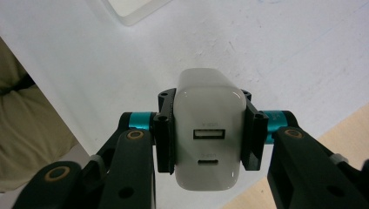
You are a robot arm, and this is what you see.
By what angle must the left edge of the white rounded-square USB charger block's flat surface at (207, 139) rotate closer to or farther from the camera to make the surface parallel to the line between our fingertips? 0°
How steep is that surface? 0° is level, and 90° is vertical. 15°
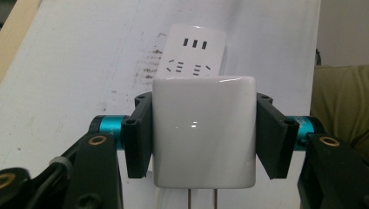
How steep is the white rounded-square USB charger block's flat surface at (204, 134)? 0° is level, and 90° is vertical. 18°
